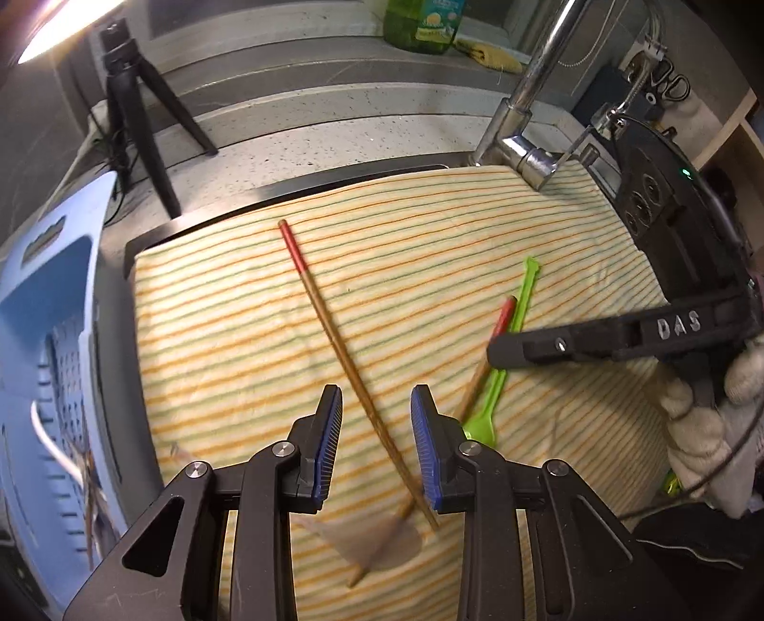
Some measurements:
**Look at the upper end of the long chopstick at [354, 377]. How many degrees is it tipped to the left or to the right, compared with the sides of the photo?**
to the left by 27°

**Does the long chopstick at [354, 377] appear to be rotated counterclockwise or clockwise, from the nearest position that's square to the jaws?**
counterclockwise

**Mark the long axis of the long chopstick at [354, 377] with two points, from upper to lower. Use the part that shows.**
[281, 219] and [437, 529]

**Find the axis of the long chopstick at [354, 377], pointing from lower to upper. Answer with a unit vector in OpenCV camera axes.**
(-0.46, -0.85, 0.25)

